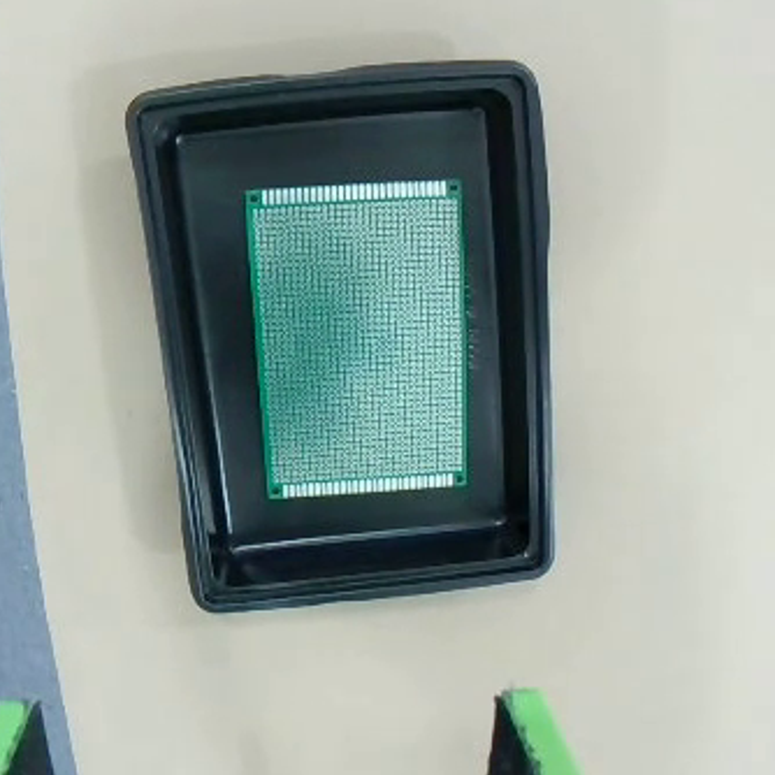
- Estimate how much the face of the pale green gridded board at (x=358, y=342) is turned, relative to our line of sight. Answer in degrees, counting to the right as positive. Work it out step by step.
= Normal (right, down, forward): [0.12, 0.23, -0.96]
Result: 5
